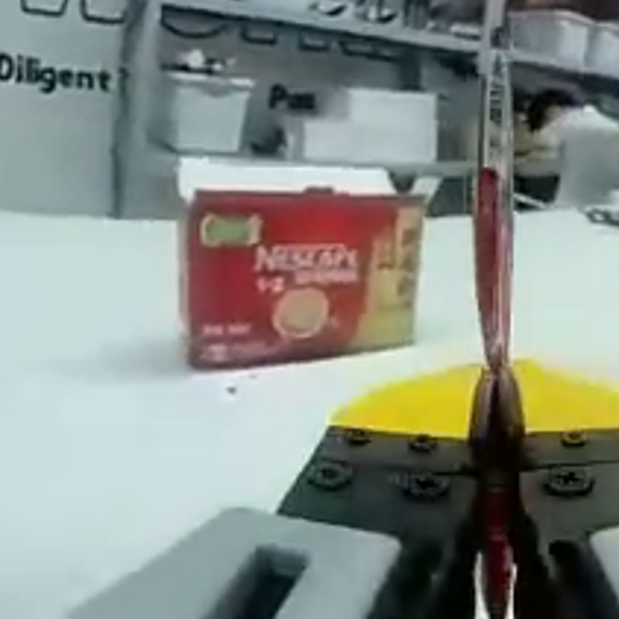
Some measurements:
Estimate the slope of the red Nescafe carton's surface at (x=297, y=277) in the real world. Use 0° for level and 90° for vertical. 89°
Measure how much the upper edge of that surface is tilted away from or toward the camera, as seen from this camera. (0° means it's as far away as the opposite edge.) 21° toward
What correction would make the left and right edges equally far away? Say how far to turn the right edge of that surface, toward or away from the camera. Turn it 24° toward the camera
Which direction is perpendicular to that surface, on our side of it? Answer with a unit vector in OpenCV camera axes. [0.40, 0.36, -0.84]
